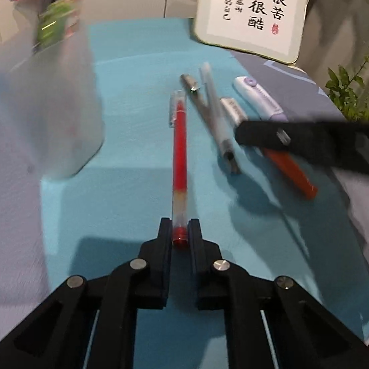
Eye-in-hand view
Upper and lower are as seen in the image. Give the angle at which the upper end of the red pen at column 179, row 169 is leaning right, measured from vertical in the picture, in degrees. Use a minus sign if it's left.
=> 0
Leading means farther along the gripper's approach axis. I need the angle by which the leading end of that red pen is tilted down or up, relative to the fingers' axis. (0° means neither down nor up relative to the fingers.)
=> 44° up
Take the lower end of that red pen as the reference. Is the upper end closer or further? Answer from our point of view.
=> Further
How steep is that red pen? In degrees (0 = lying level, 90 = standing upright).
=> 0°
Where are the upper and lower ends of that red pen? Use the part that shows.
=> column 180, row 91 and column 179, row 248
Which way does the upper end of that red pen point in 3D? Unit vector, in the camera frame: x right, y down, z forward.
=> (-0.01, -0.89, 0.46)
